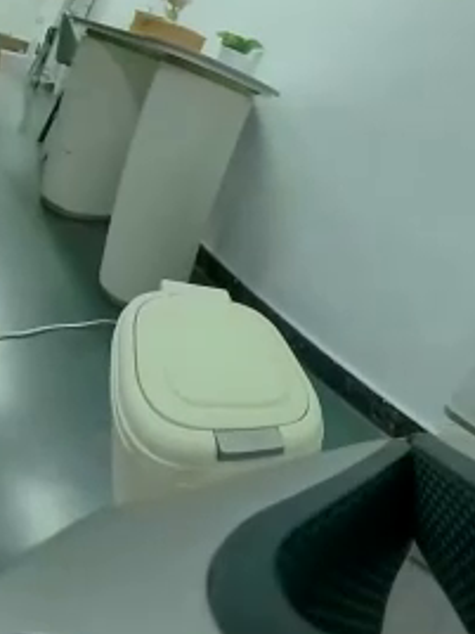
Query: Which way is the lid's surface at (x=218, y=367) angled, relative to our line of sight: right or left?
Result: Right
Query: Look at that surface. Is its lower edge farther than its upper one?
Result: No
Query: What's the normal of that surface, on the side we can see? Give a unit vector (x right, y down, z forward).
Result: x=0.28, y=-0.84, z=-0.47
